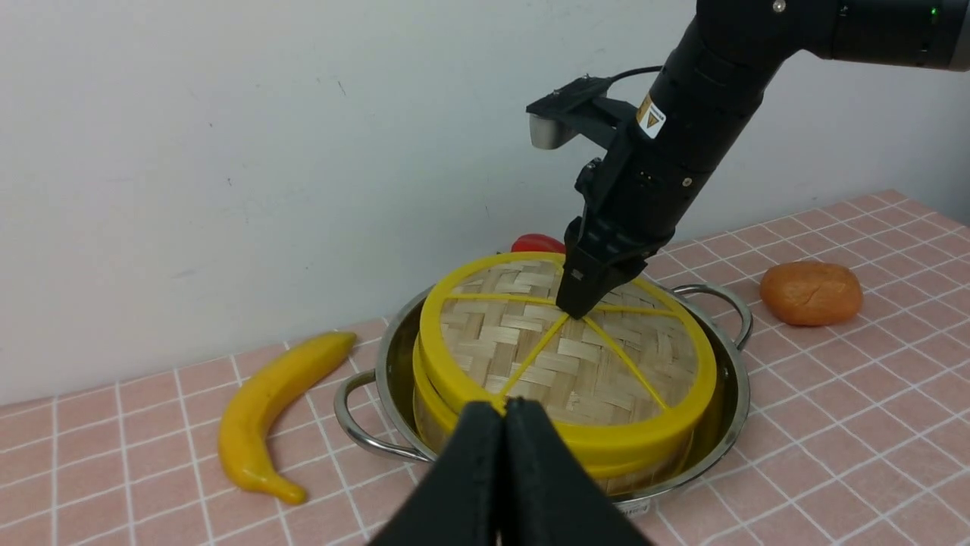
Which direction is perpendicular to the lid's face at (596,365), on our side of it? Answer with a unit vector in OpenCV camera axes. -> [0.07, -0.79, -0.61]
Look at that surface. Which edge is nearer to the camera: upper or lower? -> lower
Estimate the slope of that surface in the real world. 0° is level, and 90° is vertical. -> 6°
